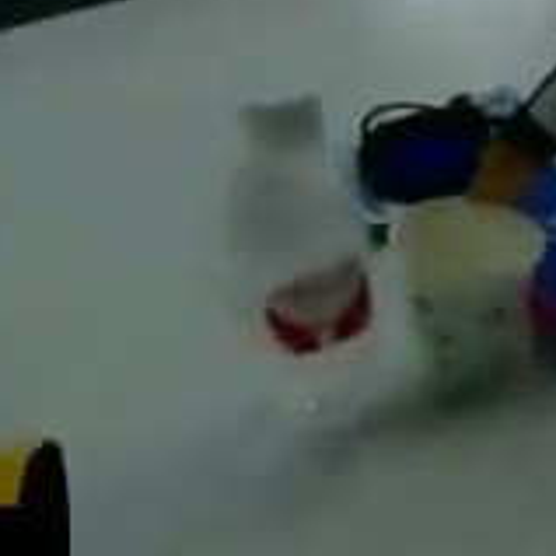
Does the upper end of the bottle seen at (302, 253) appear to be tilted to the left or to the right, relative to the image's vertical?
To the left

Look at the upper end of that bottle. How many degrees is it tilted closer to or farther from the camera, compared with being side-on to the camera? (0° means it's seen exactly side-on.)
29° closer to the camera

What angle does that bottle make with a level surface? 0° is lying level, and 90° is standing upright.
80°

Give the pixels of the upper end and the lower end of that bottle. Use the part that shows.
(277, 100) and (332, 404)

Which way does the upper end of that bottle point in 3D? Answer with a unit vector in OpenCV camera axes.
(-0.17, -0.85, -0.49)

